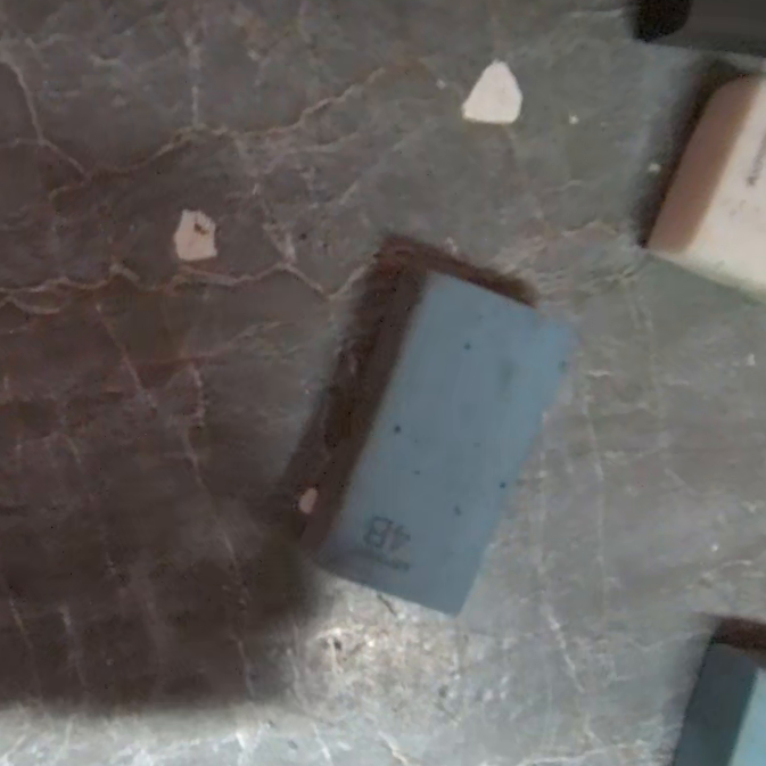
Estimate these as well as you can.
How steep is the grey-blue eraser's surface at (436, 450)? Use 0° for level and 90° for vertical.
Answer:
0°
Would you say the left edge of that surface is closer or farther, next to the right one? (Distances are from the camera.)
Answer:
closer
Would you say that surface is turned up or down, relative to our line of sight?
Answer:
down
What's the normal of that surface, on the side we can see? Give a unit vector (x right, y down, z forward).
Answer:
[0.38, 0.16, -0.91]
